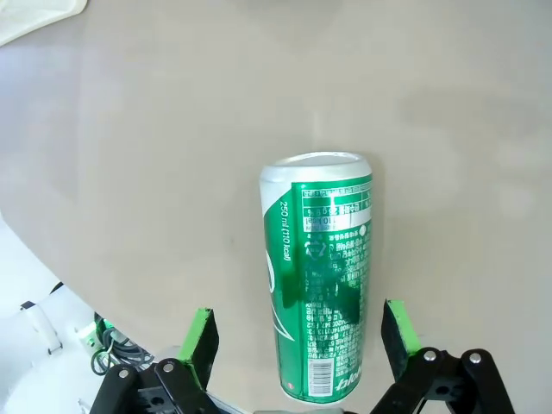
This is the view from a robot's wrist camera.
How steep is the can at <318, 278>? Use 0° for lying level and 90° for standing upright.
2 degrees.

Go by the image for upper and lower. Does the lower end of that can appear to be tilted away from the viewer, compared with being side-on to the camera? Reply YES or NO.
YES

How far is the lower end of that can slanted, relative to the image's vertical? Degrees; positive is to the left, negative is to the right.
0

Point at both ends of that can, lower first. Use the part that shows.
<317, 403> and <315, 152>

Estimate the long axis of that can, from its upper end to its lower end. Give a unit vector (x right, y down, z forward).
x=0.06, y=0.97, z=0.22

